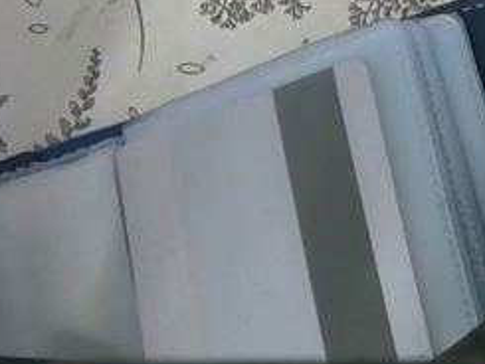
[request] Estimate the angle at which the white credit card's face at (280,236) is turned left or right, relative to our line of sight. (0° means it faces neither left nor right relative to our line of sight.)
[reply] left by 31°
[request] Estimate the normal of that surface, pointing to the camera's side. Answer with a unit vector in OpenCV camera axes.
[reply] x=-0.55, y=-0.13, z=-0.82
